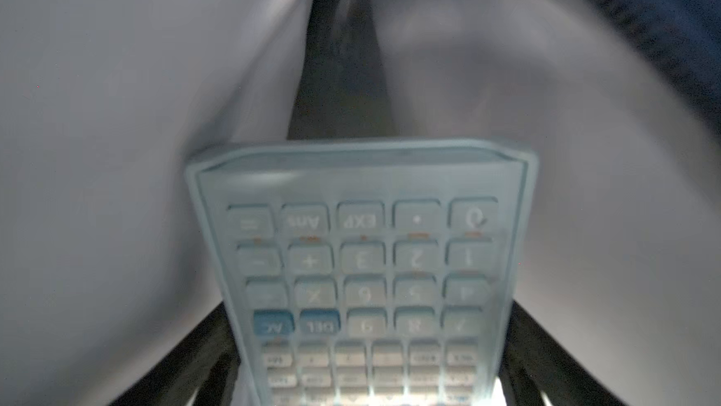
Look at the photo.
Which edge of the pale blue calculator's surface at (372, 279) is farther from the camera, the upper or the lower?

lower

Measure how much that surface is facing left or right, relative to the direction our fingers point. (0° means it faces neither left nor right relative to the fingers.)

1 deg left

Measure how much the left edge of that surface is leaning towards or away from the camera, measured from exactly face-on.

1 deg away

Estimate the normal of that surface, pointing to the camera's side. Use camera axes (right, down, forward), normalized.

(-0.05, 0.43, -0.90)

